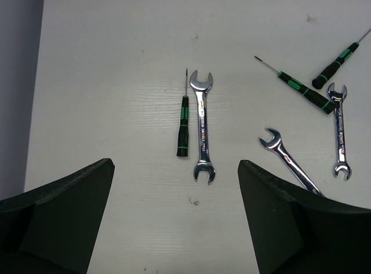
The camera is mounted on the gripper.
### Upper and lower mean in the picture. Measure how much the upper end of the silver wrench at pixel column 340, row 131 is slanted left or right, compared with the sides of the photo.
Left by 3°.

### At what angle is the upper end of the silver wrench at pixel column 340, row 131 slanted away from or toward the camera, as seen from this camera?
Away by 10°.

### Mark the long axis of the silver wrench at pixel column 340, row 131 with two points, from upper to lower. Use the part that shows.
column 337, row 82 and column 342, row 180

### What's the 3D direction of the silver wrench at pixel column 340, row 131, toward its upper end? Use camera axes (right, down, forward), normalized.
(0.04, -0.99, 0.15)

